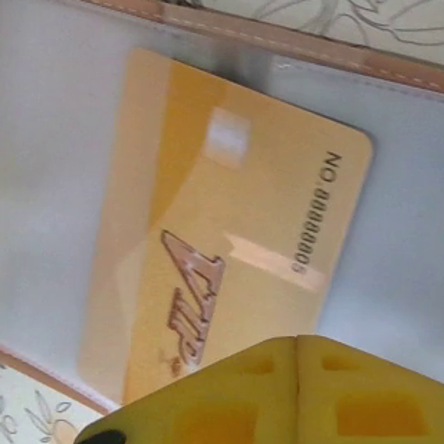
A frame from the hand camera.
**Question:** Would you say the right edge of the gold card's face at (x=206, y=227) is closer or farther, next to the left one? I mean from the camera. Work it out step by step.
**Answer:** Normal (right, down, forward): [-0.48, 0.29, -0.83]
Result: Closer

